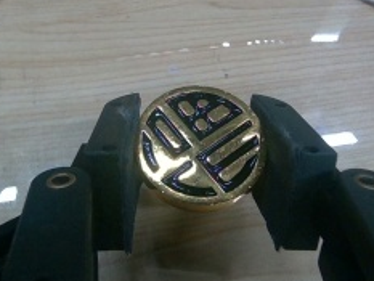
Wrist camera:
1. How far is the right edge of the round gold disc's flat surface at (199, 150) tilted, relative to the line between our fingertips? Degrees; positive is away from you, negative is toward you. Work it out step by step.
Normal (right, down, forward): (0.05, -0.41, -0.91)
Line between the fingertips: (1.00, 0.00, 0.07)
Result: -1
